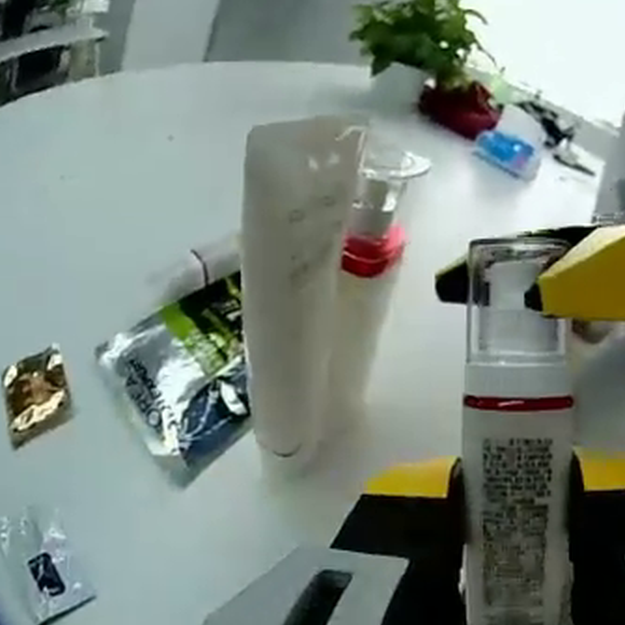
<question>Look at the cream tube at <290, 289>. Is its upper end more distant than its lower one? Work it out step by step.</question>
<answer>Ends: upper <315, 113>; lower <294, 467>
Axis, lower to upper (right, down, forward): x=0.07, y=-0.77, z=-0.64
Result: no</answer>
